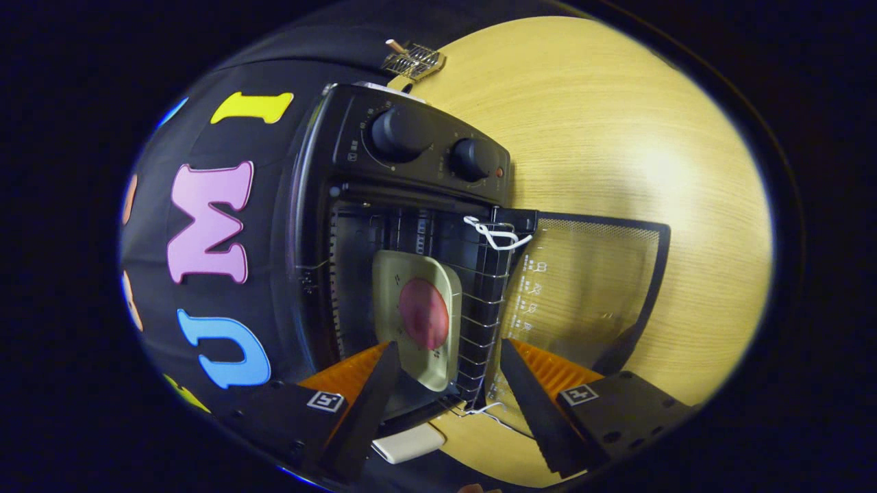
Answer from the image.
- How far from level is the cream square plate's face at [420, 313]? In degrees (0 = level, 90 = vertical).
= 2°
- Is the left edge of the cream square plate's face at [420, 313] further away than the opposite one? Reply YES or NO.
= YES
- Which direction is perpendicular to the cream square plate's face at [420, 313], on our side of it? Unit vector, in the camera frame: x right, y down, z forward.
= [-0.74, 0.01, -0.67]
